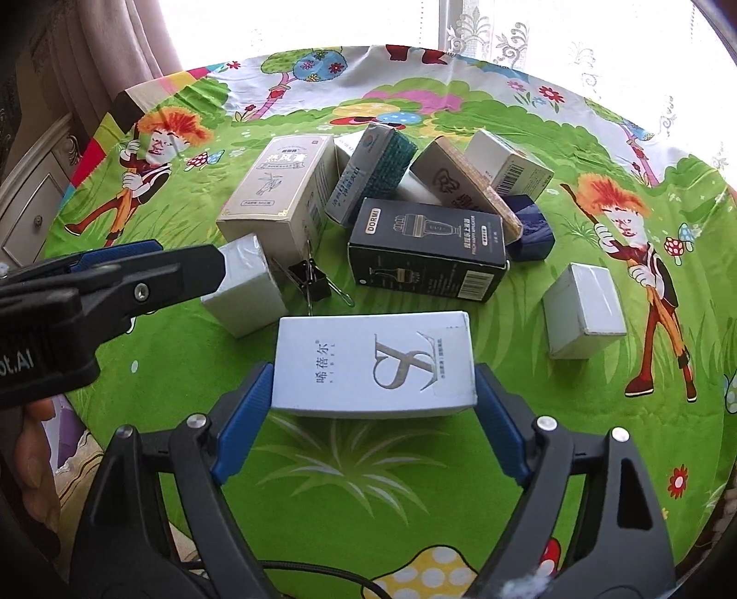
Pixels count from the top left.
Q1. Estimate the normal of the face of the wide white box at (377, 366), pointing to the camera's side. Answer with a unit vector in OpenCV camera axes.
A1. (-0.11, -0.46, -0.88)

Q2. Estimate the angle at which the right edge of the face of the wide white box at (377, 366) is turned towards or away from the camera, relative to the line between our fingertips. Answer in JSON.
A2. {"direction": "towards", "degrees": 6}

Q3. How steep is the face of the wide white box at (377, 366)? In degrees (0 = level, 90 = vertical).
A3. 3°

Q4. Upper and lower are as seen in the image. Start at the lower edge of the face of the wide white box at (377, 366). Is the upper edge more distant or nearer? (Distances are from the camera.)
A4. more distant

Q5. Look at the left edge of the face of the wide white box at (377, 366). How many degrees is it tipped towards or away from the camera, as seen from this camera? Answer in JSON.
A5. {"direction": "away", "degrees": 5}

